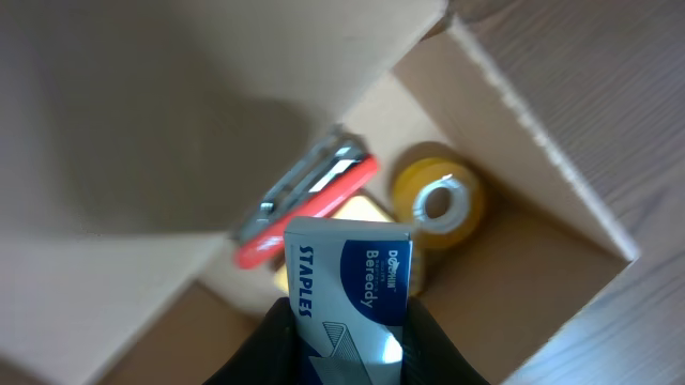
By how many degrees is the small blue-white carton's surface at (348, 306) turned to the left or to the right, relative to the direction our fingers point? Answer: 3° left
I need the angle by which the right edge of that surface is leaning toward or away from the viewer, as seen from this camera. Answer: 3° toward
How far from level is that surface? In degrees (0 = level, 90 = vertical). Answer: 13°
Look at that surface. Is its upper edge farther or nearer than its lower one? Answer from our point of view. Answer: nearer
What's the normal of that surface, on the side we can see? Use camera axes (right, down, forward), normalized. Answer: (-0.06, 0.15, -0.99)
